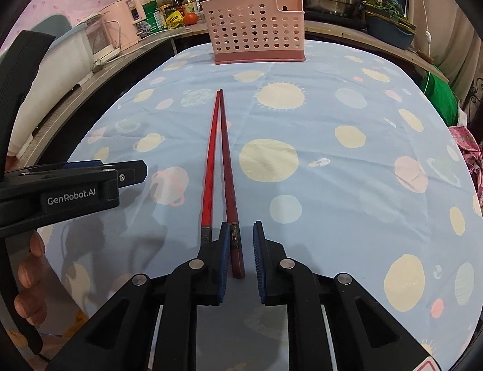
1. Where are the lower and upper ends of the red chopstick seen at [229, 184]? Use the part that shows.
[239, 278] and [220, 89]
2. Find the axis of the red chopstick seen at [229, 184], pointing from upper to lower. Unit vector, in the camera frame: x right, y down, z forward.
[0.12, 0.82, -0.56]
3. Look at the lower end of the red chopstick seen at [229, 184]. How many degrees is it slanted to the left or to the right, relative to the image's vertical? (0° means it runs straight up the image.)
6 degrees right.
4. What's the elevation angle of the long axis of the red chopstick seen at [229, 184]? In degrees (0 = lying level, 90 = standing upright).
1 degree.
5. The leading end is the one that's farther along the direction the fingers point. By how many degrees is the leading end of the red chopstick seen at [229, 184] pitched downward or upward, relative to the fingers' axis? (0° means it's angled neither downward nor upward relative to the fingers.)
40 degrees up.
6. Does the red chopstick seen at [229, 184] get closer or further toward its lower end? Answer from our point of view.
Closer.
